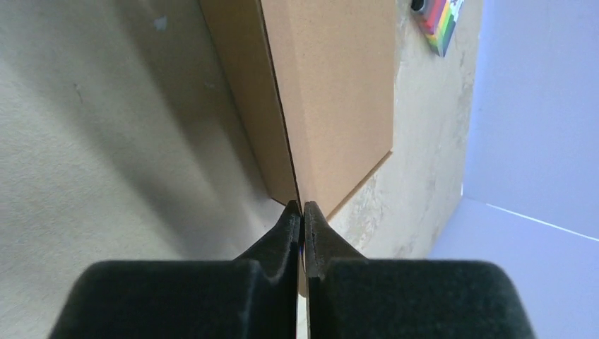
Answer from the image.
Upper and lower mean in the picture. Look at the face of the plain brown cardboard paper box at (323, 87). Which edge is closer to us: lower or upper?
upper
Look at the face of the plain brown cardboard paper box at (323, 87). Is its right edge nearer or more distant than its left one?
more distant
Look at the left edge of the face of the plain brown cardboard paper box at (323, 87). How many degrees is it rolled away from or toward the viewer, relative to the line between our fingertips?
toward by 50°
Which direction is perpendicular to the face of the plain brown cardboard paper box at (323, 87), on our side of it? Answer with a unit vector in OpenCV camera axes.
x=0.76, y=0.25, z=-0.60
